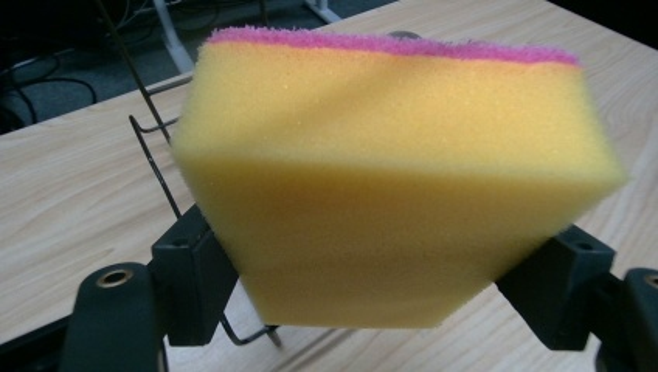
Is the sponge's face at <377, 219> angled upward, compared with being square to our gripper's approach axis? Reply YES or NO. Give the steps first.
Normal (right, down, forward): x=-0.03, y=0.83, z=-0.56
Fingers: x=0.00, y=-0.30, z=0.95
Result: NO
